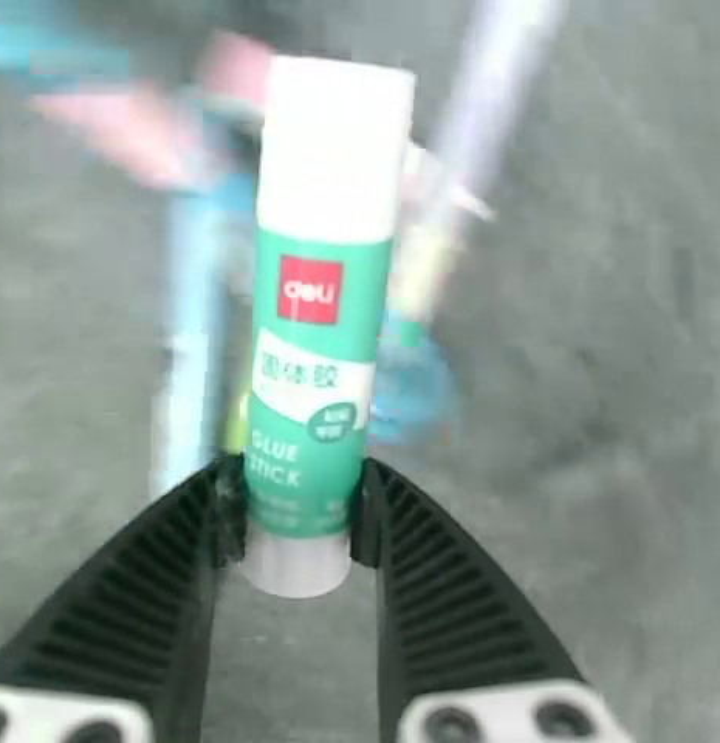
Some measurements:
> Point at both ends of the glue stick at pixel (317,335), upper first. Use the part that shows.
(343,61) and (291,597)
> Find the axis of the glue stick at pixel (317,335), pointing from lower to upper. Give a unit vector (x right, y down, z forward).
[0.12, -0.91, -0.40]
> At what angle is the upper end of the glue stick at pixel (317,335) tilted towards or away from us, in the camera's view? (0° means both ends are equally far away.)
Towards by 24 deg
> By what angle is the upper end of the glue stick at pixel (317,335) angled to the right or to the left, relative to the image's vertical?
Right by 6 deg
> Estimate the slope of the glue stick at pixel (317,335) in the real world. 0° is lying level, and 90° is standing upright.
14 deg
